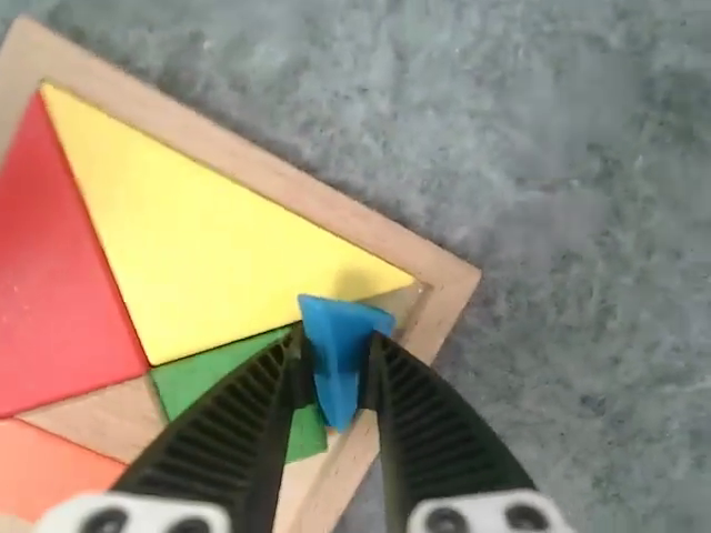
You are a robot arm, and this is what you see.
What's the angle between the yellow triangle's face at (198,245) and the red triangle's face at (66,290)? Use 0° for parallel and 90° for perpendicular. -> 3°
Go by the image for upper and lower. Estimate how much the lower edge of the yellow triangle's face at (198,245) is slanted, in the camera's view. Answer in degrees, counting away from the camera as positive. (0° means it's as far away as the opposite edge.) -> 9
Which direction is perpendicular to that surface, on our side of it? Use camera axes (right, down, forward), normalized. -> [0.05, 0.20, -0.98]
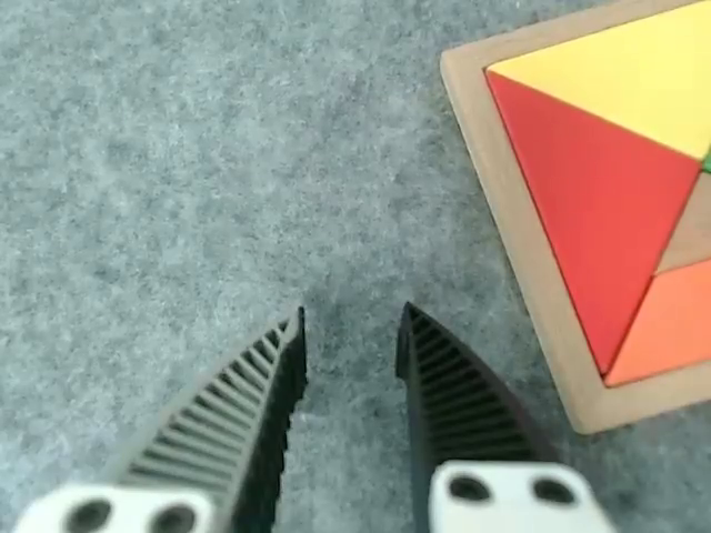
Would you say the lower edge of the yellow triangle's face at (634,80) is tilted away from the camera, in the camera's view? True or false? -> false
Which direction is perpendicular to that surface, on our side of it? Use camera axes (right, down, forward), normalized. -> [-0.01, -0.12, -0.99]
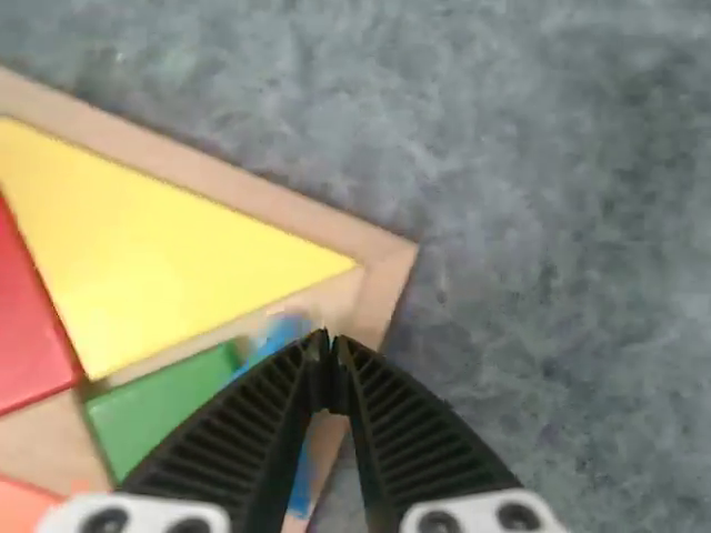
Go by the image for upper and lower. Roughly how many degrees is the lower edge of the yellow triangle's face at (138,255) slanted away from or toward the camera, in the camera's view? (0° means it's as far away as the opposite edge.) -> 1° away from the camera
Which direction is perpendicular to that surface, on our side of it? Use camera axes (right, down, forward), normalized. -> [0.07, 0.03, -1.00]
